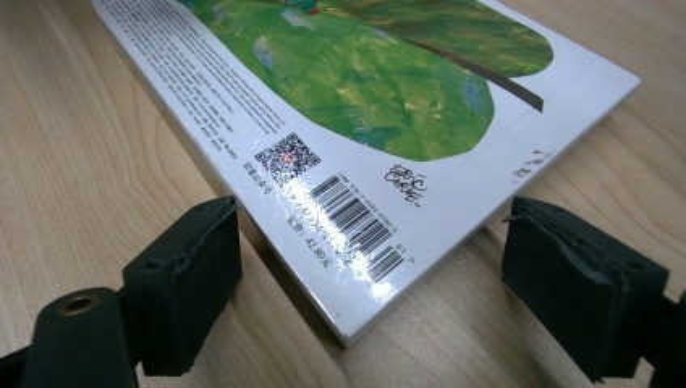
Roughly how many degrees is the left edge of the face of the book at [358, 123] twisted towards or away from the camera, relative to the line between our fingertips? away by 2 deg
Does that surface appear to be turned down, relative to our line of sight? no
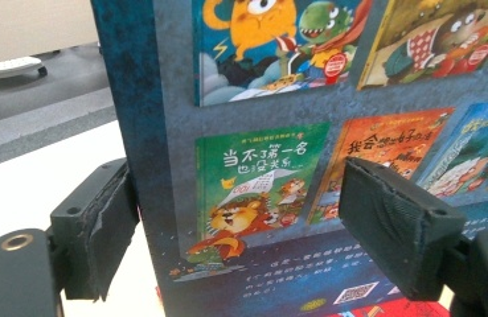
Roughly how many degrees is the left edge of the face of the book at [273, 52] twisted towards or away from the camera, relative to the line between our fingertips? towards by 12 deg
